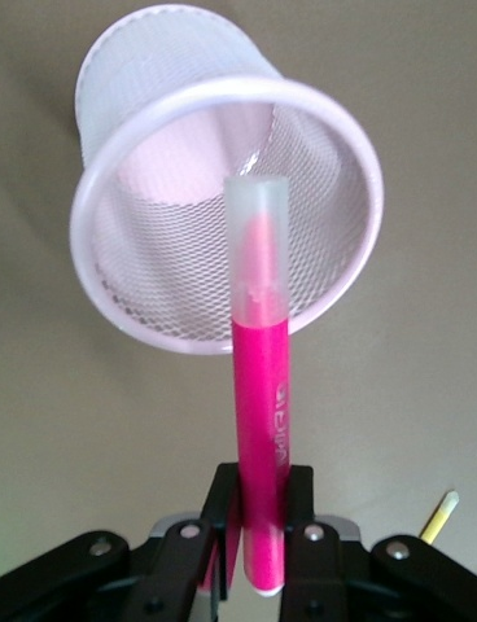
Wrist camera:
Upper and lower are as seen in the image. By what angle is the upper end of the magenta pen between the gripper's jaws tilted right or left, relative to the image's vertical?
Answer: 1 deg left.
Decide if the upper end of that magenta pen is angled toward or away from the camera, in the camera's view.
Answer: Toward the camera.
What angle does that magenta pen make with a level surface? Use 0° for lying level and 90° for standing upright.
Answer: 24 deg.
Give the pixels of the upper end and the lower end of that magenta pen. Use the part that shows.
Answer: (260, 176) and (265, 595)
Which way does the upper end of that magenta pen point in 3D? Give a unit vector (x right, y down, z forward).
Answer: [-0.03, -0.95, -0.30]
